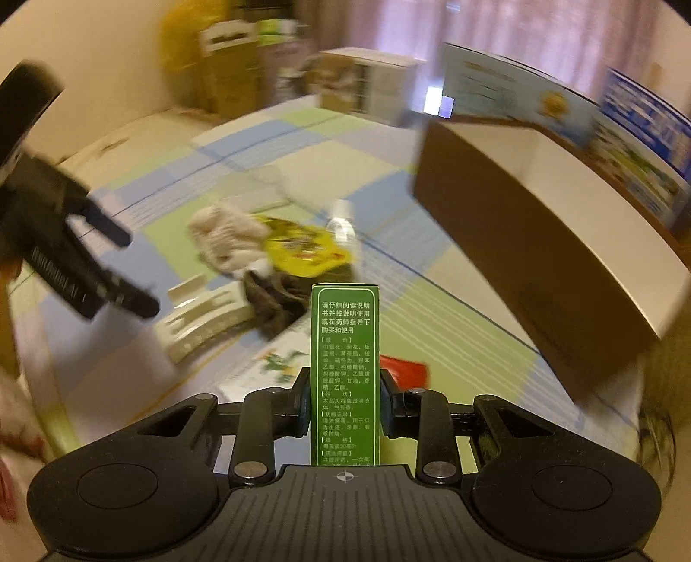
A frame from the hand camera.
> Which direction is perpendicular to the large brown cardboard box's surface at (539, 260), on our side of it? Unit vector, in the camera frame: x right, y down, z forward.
(-0.91, 0.27, -0.31)
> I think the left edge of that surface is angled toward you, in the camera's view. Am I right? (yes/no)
no
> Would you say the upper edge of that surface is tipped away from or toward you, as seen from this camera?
toward
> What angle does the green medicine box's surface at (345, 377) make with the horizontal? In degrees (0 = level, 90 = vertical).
25 deg
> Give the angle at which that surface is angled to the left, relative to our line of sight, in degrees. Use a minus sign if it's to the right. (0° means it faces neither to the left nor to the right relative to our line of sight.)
-3
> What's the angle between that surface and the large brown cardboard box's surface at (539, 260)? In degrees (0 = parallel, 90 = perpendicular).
80 deg
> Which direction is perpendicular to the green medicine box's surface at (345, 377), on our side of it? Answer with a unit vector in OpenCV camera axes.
(0.05, -0.29, -0.96)
